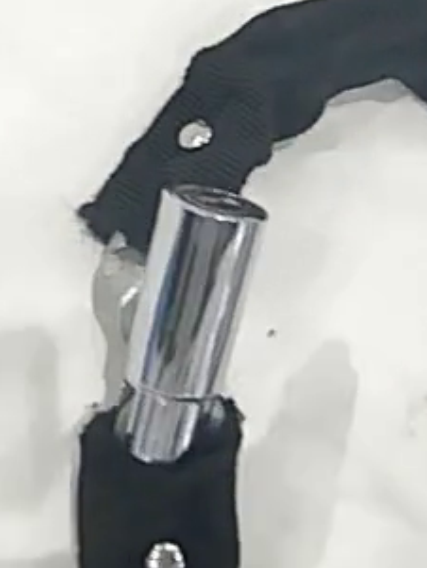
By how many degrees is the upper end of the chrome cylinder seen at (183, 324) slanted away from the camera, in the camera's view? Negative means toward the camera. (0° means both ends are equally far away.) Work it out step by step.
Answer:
Ends: upper (214, 188); lower (151, 462)
Axis, lower to upper (right, down, forward): x=0.22, y=-0.95, z=-0.22
Result: -16
